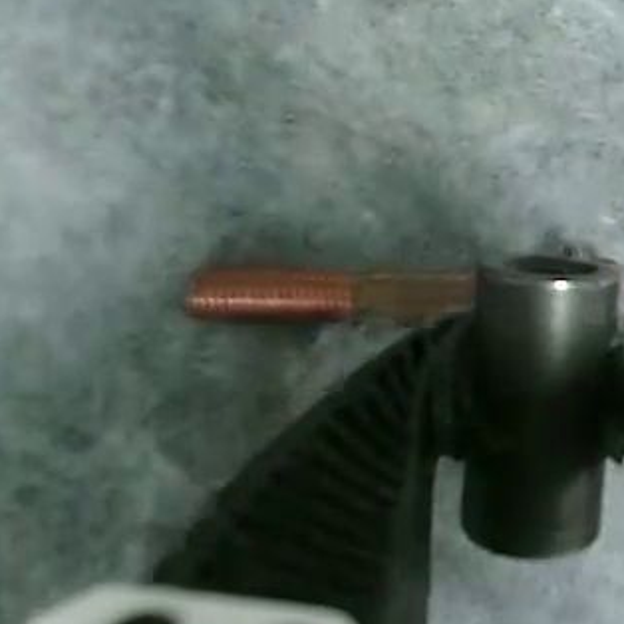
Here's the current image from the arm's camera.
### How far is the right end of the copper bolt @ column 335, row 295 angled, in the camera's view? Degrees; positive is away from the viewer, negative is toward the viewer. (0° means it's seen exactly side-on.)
0

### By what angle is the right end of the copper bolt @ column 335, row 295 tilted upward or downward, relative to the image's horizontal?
1° down

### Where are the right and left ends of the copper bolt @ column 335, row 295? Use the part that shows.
column 472, row 298 and column 186, row 292

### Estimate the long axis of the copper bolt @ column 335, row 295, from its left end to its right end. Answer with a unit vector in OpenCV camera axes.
[1.00, 0.04, -0.03]

